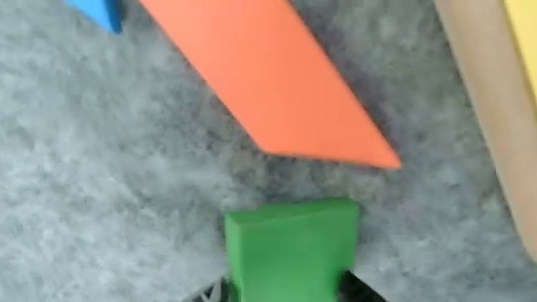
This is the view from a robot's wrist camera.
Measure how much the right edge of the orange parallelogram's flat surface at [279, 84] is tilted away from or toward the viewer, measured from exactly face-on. 1° toward.
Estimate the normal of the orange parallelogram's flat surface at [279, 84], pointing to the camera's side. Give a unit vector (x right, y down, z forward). (-0.04, 0.24, -0.97)
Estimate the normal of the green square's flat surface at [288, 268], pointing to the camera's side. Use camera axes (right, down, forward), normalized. (0.27, 0.20, -0.94)
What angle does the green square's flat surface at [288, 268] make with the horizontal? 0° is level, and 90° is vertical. 18°.
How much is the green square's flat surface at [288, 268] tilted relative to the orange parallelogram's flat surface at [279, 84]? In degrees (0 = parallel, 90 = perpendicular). 18°.
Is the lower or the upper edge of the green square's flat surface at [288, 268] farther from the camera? Lower.
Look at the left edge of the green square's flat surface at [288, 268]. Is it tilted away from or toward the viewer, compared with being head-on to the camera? Toward.
